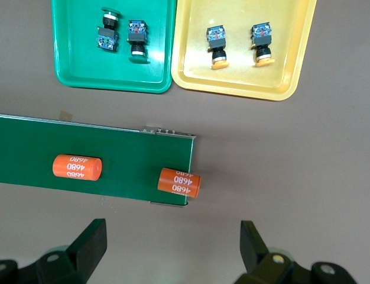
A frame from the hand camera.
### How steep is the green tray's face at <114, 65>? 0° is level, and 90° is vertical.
1 deg

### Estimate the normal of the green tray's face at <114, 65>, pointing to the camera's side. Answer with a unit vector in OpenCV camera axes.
x=-0.06, y=0.22, z=-0.97

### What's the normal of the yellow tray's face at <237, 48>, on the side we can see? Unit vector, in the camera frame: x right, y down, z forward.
x=-0.07, y=0.23, z=-0.97

